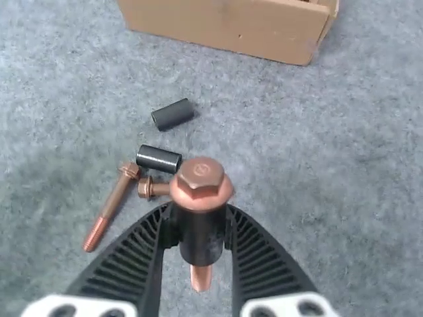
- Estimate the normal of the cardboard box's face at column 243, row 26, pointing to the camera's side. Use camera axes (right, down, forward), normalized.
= [-0.26, 0.91, -0.32]
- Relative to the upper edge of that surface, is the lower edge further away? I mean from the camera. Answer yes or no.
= Yes
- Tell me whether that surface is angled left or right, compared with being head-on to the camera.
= Left
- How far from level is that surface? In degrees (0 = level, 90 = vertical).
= 89 deg
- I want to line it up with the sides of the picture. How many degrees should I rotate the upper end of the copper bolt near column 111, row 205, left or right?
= Turn it 28 deg left
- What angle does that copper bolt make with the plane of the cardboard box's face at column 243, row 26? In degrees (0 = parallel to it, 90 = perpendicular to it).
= 79 deg
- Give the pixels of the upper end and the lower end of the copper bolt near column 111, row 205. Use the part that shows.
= column 134, row 163 and column 87, row 251
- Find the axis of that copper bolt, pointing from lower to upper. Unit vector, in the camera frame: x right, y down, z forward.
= [0.42, -0.89, 0.20]
